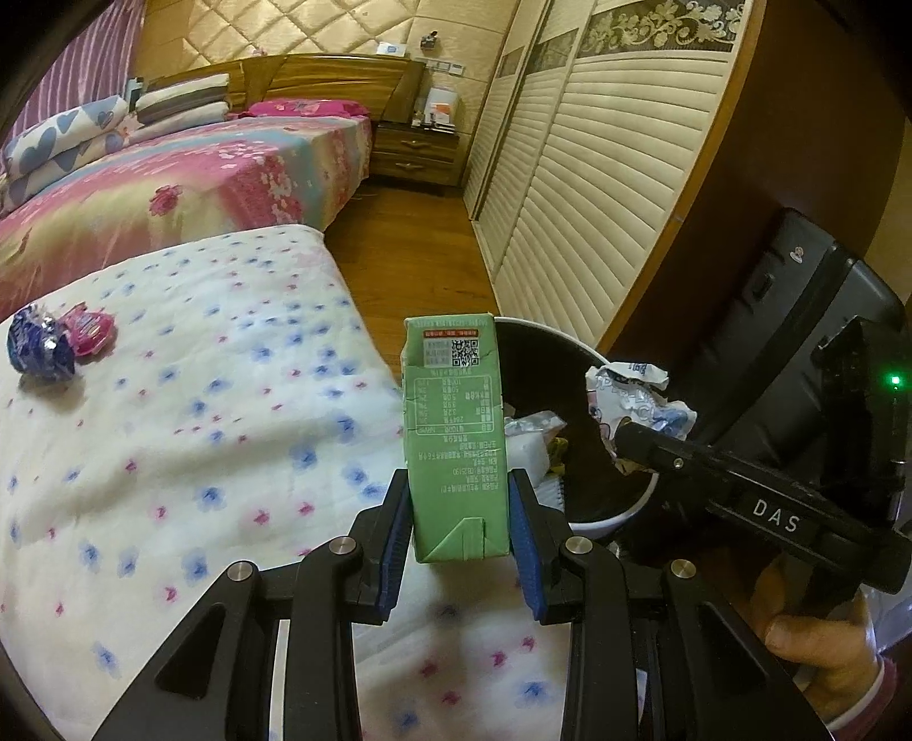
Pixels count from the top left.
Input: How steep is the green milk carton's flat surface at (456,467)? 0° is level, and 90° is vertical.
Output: 37°.
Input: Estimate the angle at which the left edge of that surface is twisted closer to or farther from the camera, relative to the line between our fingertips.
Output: Farther from the camera by 1°.
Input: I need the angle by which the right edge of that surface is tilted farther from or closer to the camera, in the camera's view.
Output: Closer to the camera by 1°.
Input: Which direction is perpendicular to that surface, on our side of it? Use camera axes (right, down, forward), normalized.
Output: [-0.02, -0.24, -0.97]
